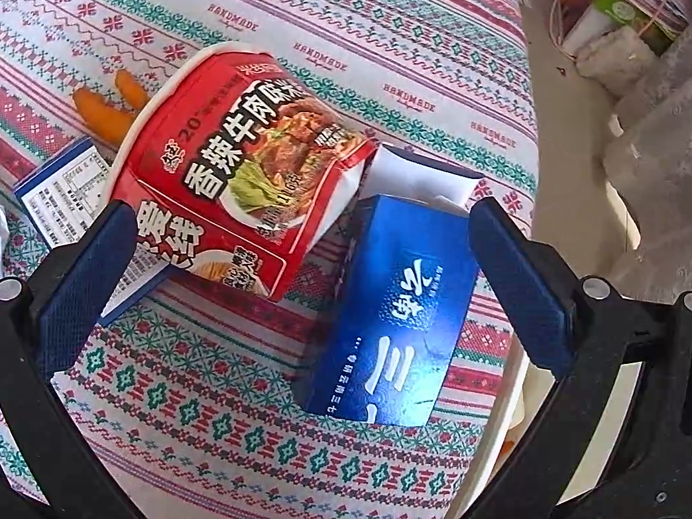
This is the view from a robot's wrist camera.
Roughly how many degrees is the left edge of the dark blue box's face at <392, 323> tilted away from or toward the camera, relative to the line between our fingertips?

Away by 1 deg

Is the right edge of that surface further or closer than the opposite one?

Further

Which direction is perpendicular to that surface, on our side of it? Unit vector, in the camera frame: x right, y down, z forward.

x=0.08, y=0.03, z=-1.00

